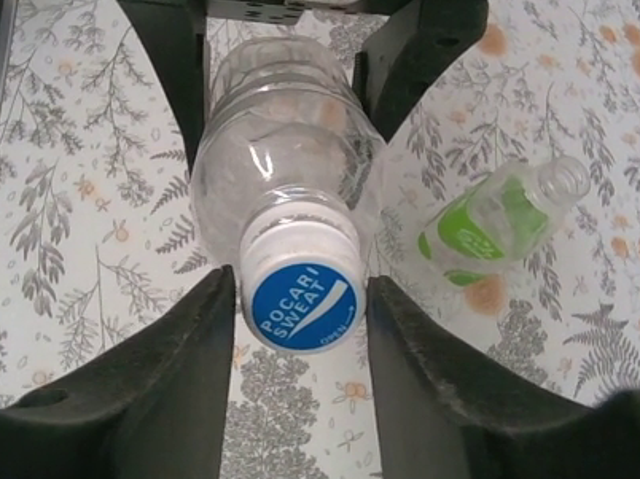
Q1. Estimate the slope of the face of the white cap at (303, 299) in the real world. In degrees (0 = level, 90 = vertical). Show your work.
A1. Normal (right, down, forward): [0.14, 0.45, -0.88]
Up: [0.33, -0.30, -0.89]
Result: 46°.

